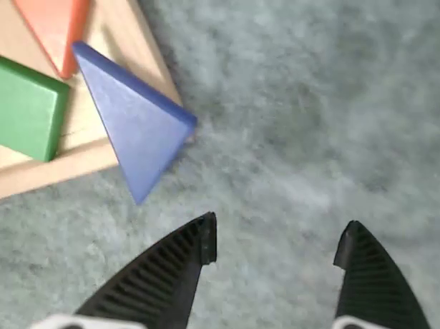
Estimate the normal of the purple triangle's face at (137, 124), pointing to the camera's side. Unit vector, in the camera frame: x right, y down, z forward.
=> x=-0.25, y=0.47, z=-0.85
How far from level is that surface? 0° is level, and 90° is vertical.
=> 8 deg
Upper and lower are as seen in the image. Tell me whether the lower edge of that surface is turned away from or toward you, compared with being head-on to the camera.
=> away
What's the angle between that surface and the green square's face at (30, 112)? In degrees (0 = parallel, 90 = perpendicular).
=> 8 deg
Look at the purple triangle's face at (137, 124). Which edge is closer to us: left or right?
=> right
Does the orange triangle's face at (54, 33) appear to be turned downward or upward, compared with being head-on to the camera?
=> down
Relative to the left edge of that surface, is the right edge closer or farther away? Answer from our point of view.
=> closer
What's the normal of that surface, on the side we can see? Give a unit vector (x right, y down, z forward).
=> x=-0.08, y=0.50, z=-0.86
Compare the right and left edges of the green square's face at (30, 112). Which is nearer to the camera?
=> right
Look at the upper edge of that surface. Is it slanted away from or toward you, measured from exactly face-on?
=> toward
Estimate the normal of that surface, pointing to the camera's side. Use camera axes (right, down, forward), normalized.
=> x=-0.11, y=0.49, z=-0.86
